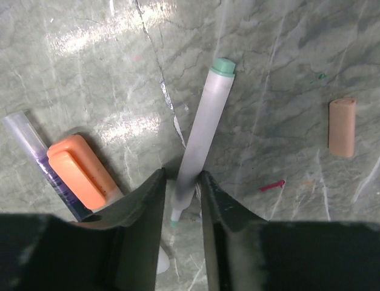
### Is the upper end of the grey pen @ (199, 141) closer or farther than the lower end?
closer

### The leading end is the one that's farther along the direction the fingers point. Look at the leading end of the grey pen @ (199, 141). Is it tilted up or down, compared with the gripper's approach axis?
up

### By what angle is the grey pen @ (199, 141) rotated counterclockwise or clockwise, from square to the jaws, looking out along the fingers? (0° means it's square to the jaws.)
clockwise by 16°

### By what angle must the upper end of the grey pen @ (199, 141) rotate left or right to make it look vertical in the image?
turn it left by 18°

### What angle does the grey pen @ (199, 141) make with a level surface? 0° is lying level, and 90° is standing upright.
2°

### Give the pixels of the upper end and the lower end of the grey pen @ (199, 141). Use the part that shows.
(225, 58) and (173, 222)

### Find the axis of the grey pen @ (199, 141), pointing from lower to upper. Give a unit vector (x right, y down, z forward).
x=0.26, y=-0.85, z=-0.47

